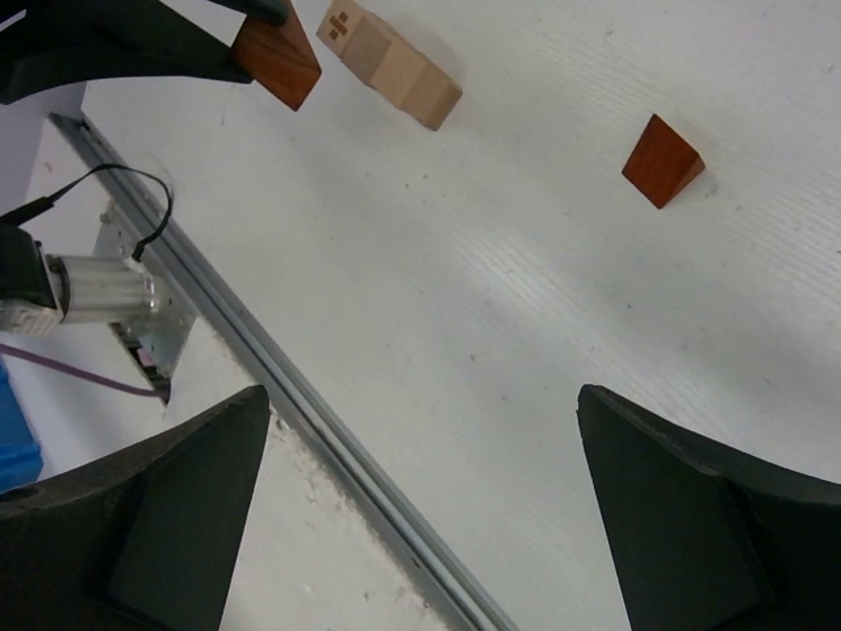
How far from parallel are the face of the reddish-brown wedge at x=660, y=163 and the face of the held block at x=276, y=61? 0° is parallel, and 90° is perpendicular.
49°
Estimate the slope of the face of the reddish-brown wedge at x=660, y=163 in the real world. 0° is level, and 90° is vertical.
42°
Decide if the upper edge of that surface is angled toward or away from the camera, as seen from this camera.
toward
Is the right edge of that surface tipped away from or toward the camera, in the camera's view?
toward
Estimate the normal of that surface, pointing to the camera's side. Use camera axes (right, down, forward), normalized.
(-0.84, 0.45, -0.31)
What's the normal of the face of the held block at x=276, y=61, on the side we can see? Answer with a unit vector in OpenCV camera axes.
(-0.25, 0.38, -0.89)
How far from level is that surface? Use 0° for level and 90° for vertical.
28°
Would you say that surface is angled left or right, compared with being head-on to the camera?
left
